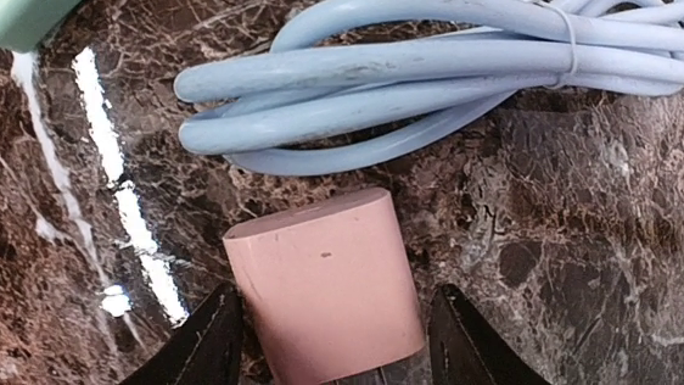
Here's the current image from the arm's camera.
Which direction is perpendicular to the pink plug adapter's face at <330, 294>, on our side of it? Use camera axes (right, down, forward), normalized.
x=0.05, y=0.11, z=-0.99

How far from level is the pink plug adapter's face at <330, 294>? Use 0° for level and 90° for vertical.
4 degrees.

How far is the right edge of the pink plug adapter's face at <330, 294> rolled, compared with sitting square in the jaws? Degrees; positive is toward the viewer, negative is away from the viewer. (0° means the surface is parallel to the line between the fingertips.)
-3

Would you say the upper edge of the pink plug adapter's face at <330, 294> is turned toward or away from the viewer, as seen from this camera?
Toward.

